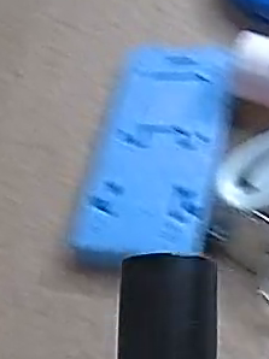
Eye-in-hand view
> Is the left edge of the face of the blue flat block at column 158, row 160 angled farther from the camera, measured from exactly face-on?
Yes
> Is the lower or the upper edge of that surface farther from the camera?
Upper
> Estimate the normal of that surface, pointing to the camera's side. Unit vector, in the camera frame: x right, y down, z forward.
[-0.26, -0.53, -0.81]
